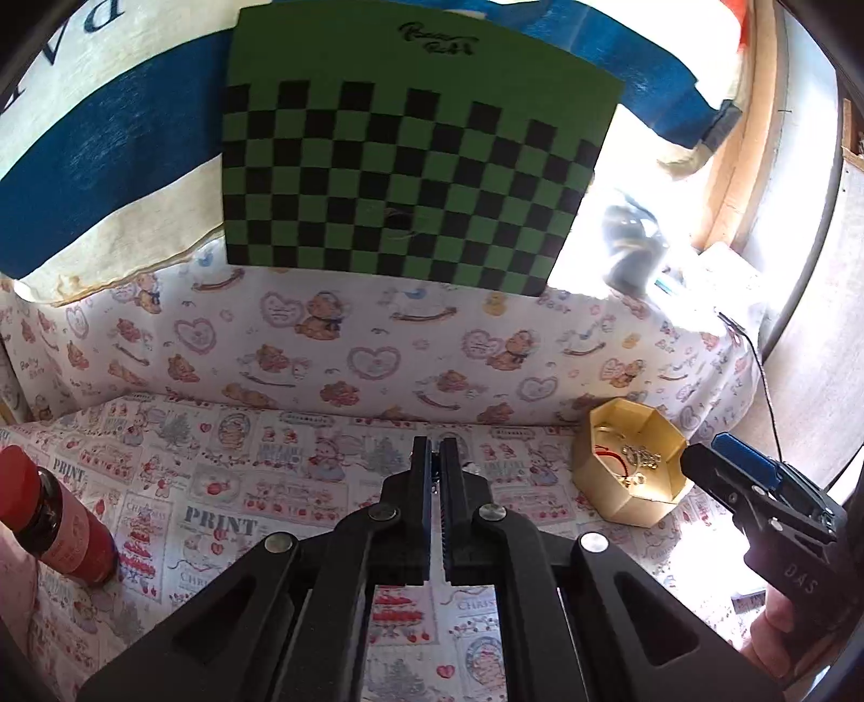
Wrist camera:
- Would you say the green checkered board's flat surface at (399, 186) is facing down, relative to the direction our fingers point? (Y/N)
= Y
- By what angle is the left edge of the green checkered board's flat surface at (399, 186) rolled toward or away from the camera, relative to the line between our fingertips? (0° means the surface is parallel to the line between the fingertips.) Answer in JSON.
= {"direction": "toward", "degrees": 5}
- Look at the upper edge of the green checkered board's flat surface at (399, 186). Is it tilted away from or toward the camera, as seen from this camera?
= toward
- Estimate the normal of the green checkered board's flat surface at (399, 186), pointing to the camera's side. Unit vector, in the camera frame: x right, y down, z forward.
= [0.10, 0.68, -0.72]
